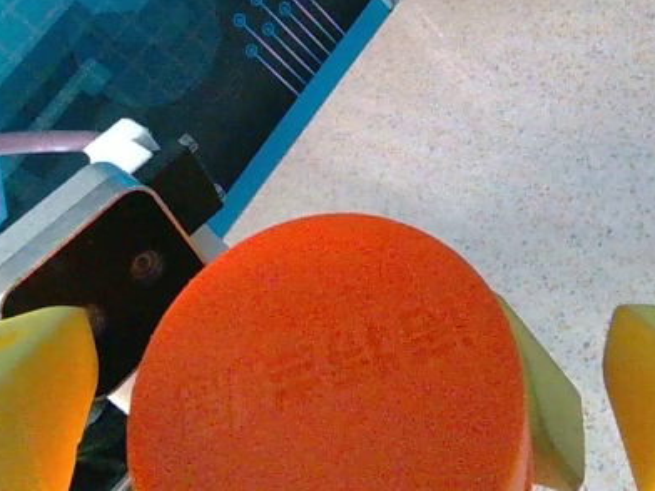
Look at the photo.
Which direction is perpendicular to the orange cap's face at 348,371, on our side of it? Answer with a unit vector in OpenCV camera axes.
x=-0.19, y=-0.55, z=-0.81
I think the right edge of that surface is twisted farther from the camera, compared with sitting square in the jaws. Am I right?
No
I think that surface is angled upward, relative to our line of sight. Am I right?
Yes
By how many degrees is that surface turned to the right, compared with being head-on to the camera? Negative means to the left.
-10
